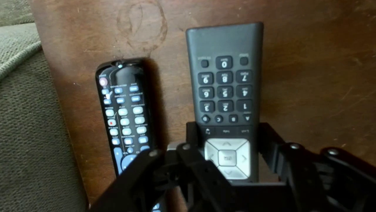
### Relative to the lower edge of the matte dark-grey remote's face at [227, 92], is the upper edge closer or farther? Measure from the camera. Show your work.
Normal (right, down, forward): [-0.18, 0.28, -0.94]
Result: Closer

